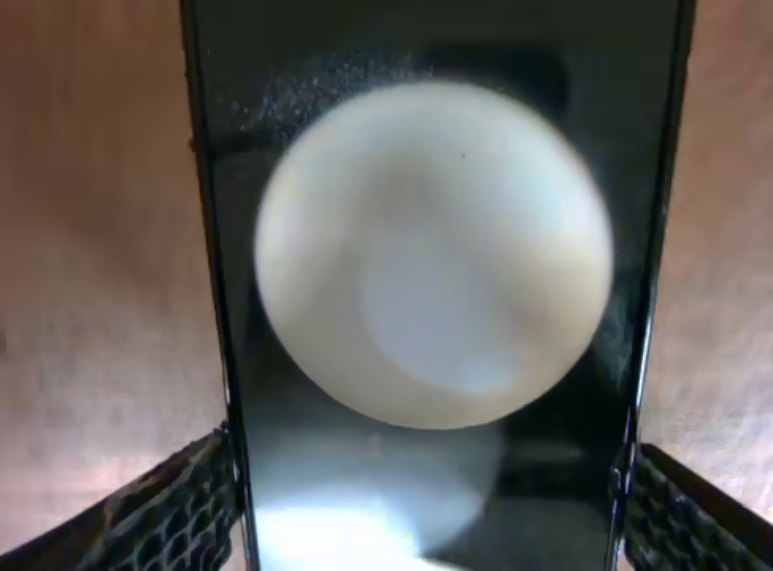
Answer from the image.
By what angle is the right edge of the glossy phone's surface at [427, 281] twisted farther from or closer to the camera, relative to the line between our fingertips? Closer by 2 degrees.
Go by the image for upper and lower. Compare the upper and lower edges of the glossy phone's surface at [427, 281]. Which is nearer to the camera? Upper.
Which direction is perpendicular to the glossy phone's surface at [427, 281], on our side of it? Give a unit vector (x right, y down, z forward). x=-0.13, y=0.28, z=-0.95
